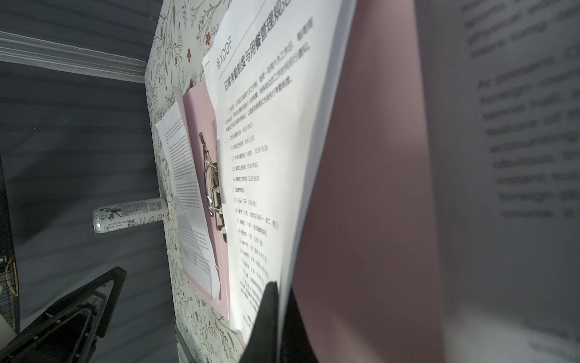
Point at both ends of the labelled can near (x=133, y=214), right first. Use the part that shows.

(x=167, y=207) and (x=93, y=222)

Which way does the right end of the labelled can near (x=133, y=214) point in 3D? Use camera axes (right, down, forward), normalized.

[0.72, -0.13, 0.68]

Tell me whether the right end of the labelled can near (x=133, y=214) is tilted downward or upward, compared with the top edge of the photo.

Upward

